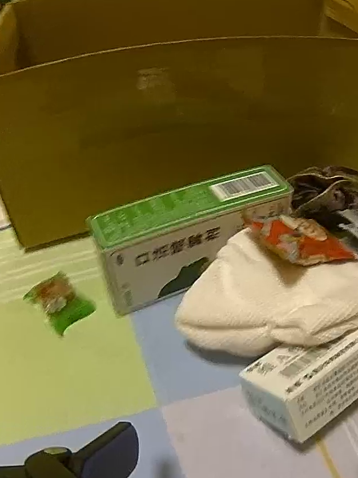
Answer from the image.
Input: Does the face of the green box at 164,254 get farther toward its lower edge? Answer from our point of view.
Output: yes
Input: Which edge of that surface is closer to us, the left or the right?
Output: the left edge
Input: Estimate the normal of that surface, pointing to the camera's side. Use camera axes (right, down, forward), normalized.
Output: x=0.41, y=0.61, z=-0.68
